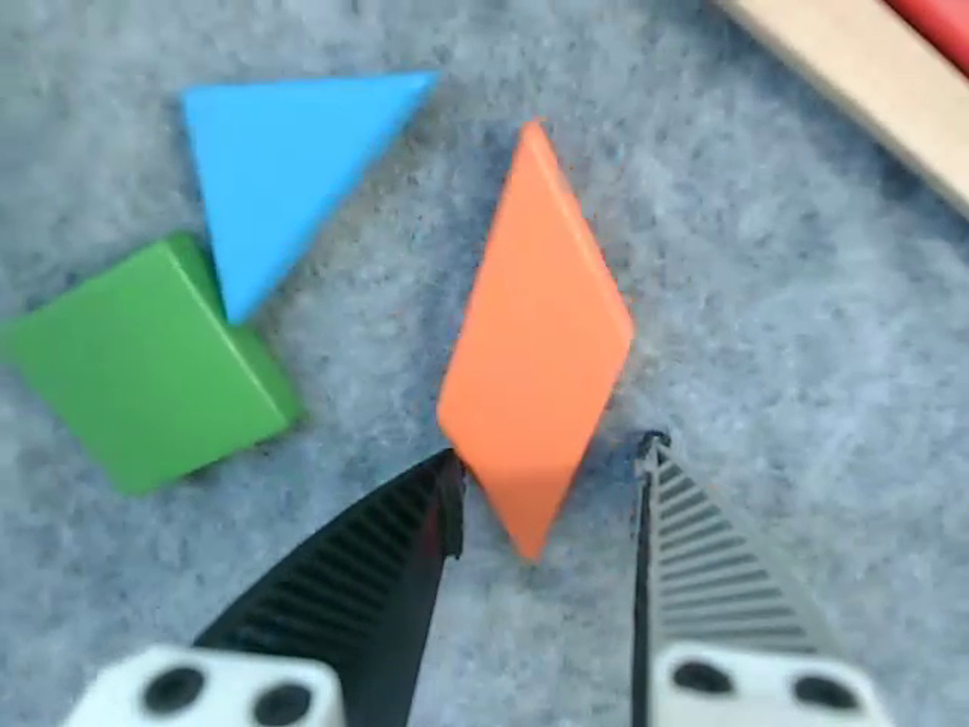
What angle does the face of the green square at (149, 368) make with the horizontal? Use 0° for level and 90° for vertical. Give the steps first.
Normal (right, down, forward): [-0.04, 0.39, -0.92]
Up: [-0.05, 0.41, -0.91]
Result: 1 degree.
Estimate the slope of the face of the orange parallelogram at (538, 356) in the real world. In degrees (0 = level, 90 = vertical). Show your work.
Normal (right, down, forward): [-0.20, 0.45, -0.87]
Up: [-0.05, 0.41, -0.91]
Result: 9 degrees.
